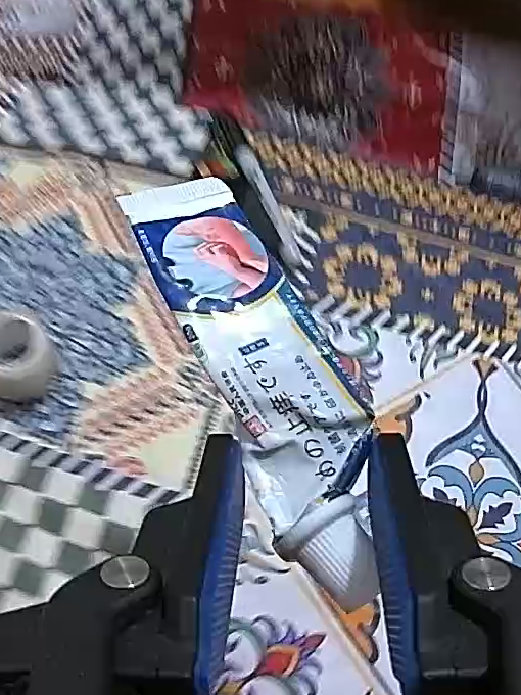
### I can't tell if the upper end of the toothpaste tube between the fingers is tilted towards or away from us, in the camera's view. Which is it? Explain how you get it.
Ends: upper column 164, row 174; lower column 343, row 499
Axis, lower to upper (right, down, forward): x=-0.45, y=-0.82, z=0.36
Result: away from us

